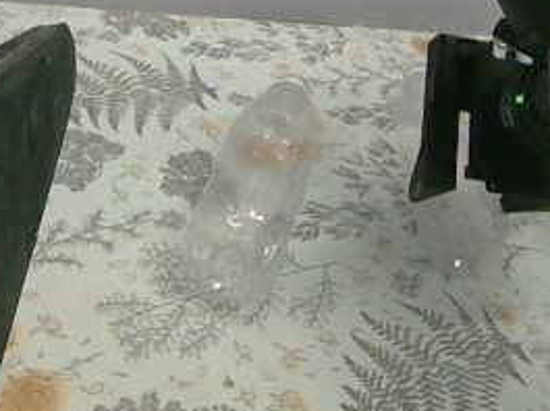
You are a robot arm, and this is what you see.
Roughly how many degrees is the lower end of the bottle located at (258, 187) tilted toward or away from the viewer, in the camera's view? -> 49 degrees toward.
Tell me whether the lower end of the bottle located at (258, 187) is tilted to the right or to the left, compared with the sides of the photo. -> Left.
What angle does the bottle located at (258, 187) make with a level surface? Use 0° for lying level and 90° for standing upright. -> 1 degree.
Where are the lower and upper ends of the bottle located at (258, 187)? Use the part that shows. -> (210, 297) and (301, 83)
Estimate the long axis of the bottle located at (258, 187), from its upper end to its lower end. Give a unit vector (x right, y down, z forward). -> x=-0.25, y=0.63, z=-0.73
